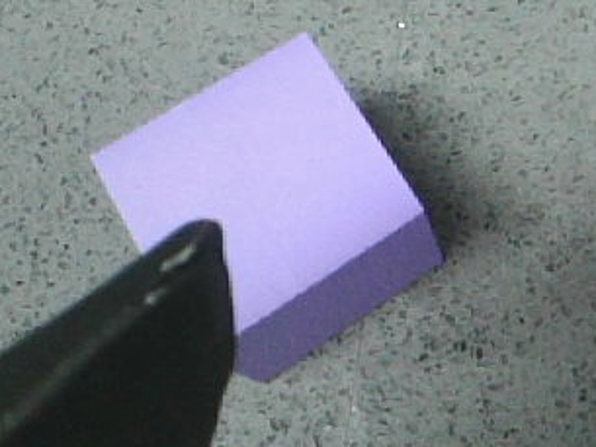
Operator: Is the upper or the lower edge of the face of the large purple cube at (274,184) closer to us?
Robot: lower
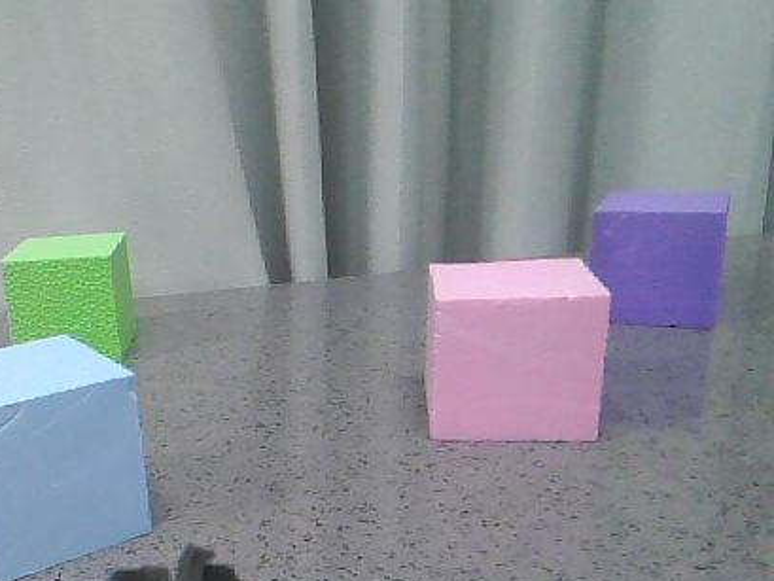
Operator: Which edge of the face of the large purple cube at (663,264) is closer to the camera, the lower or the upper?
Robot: upper
